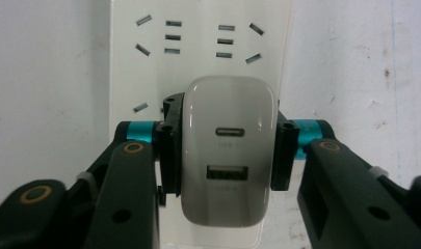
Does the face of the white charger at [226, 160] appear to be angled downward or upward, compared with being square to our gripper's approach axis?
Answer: Up.
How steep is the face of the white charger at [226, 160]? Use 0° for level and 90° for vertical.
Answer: 3 degrees.
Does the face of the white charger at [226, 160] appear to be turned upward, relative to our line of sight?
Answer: No.
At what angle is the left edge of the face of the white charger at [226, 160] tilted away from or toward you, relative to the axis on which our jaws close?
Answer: Away by 2 degrees.
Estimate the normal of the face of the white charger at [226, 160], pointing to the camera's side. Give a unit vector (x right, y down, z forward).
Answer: [0.02, 0.12, -0.99]
